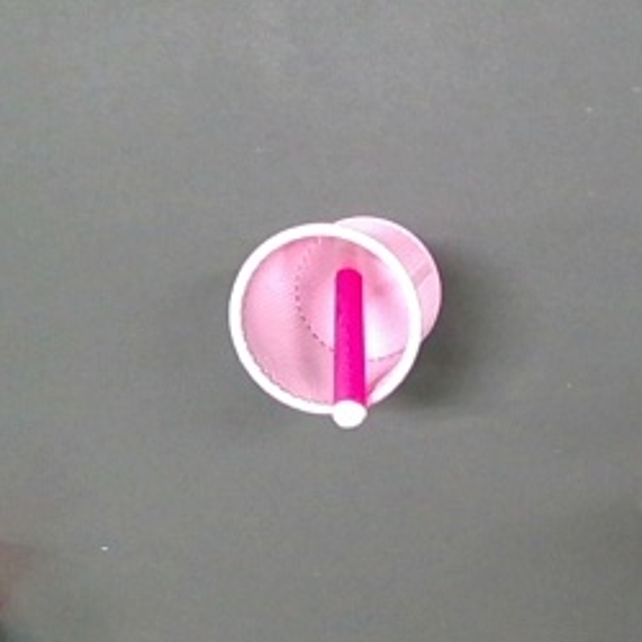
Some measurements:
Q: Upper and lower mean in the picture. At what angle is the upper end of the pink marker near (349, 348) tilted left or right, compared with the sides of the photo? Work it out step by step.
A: Ends: upper (349, 268); lower (351, 427)
Result: 1 degree left.
